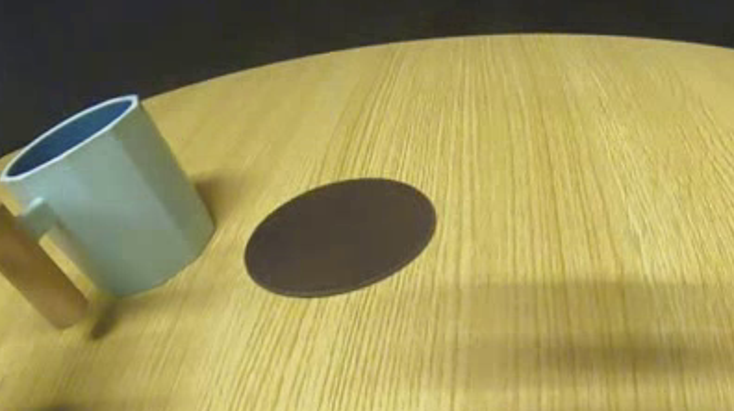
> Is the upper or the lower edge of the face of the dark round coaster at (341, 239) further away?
upper
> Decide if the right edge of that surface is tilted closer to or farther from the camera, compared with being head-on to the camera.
closer
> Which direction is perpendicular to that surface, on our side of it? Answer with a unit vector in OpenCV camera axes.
(-0.22, -0.79, -0.57)
